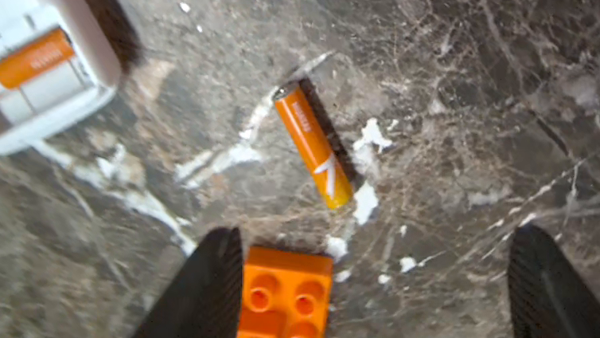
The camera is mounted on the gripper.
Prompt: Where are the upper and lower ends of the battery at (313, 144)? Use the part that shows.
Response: (283, 86) and (344, 205)

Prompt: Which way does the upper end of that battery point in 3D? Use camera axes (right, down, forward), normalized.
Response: (-0.48, -0.80, -0.37)

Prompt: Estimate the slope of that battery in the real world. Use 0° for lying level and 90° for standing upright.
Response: 2 degrees

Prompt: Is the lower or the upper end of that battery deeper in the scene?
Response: lower

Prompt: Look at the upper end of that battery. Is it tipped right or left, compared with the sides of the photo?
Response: left

